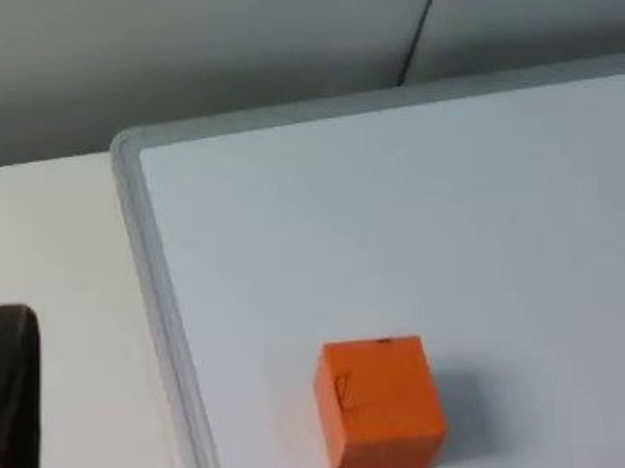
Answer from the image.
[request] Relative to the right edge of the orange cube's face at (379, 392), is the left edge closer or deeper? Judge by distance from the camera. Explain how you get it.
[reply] Normal (right, down, forward): x=0.14, y=-0.53, z=-0.83
Result: closer
